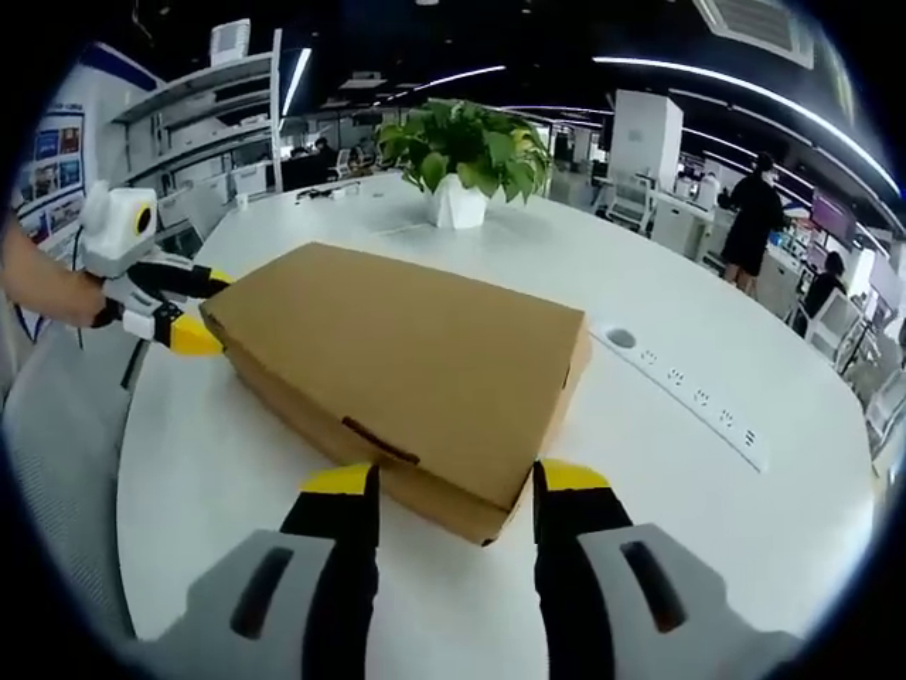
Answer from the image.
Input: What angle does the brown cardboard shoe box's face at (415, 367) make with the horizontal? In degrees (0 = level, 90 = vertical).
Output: 2 deg.
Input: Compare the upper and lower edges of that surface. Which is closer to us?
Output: The lower edge.
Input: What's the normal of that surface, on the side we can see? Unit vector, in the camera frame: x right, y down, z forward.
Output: x=0.00, y=-0.77, z=-0.64
